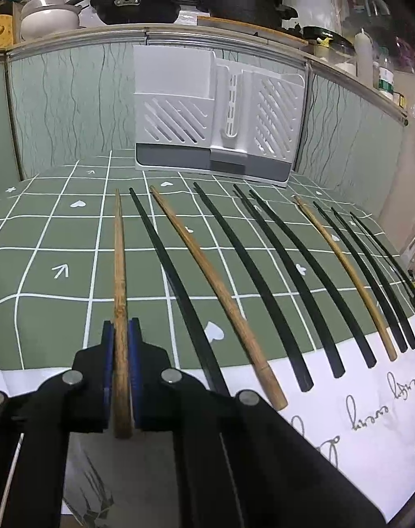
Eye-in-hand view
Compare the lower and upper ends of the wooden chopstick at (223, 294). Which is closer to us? lower
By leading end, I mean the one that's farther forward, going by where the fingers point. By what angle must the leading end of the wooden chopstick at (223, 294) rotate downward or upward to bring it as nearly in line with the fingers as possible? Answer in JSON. {"turn": "down", "degrees": 28}
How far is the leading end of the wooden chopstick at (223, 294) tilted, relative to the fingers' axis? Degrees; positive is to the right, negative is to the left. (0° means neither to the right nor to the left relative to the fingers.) -12
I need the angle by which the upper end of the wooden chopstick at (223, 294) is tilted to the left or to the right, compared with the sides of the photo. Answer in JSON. {"direction": "left", "degrees": 31}
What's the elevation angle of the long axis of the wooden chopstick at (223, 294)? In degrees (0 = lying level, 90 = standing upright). 0°
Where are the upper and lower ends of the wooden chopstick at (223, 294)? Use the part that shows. (150, 186) and (282, 409)
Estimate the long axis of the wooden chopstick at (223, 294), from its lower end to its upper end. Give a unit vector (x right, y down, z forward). x=-0.44, y=-0.66, z=0.61
